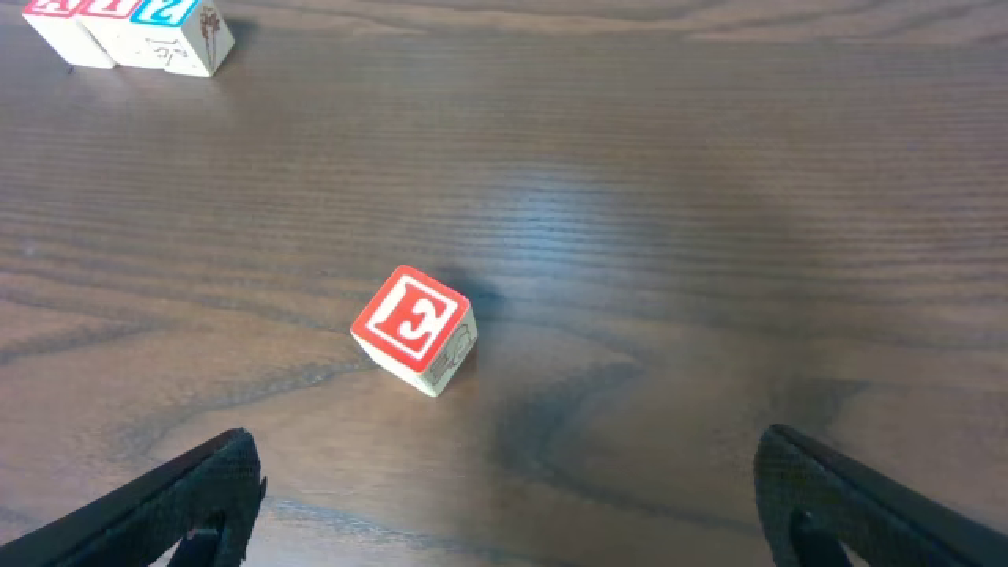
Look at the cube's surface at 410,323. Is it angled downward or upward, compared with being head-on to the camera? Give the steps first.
Normal (right, down, forward): (-0.05, -0.45, -0.89)
Result: up
